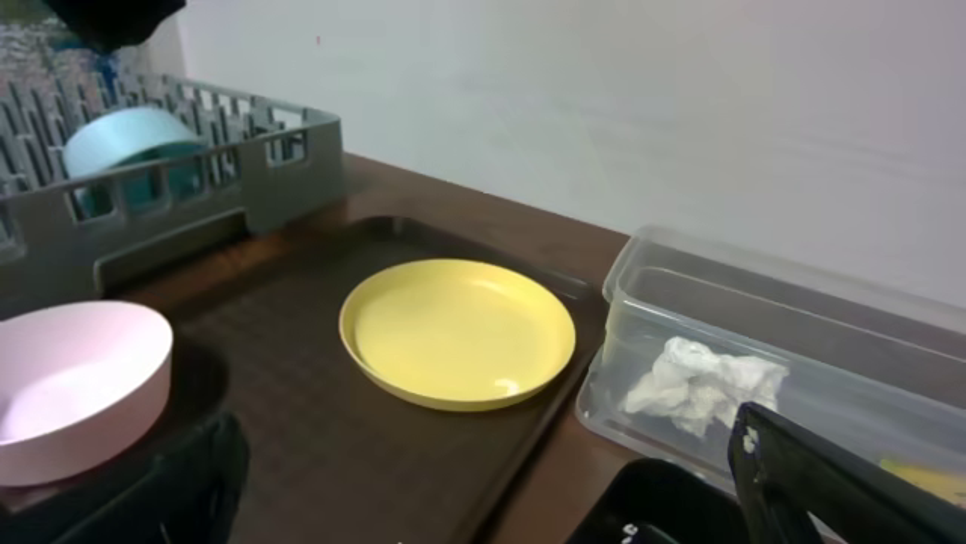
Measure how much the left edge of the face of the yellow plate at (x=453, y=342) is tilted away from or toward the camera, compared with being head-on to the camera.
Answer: 5 deg toward
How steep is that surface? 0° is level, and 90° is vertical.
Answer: 2 deg
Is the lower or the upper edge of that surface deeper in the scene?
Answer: Upper
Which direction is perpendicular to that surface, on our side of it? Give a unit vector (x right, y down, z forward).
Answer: x=0.09, y=-0.85, z=-0.53
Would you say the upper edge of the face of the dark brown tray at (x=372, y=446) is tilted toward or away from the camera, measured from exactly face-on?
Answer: Away
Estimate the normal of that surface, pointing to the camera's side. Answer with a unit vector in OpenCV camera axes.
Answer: x=0.08, y=-0.86, z=-0.51
